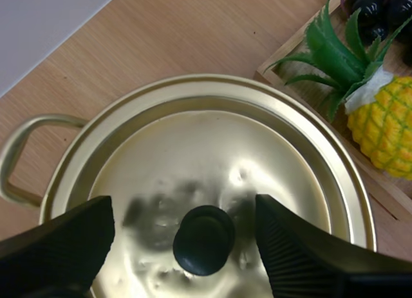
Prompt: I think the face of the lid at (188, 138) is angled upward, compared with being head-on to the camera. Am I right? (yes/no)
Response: Yes

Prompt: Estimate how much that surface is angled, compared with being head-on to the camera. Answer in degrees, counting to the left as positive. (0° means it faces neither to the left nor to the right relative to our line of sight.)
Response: 6

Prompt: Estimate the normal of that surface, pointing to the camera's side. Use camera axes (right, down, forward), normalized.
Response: [-0.04, -0.17, -0.98]

